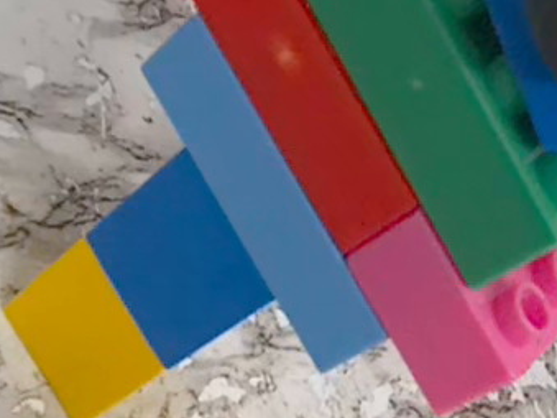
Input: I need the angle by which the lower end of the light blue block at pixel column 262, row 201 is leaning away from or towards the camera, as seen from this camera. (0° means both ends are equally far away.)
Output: 1 degree away
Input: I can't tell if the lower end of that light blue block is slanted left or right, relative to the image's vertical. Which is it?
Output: Right
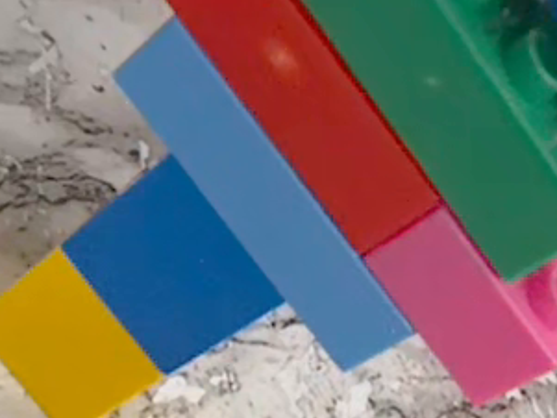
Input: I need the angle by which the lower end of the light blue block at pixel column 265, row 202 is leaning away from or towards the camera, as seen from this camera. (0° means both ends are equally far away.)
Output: 7 degrees away
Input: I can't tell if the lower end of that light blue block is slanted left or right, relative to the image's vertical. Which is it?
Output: Right
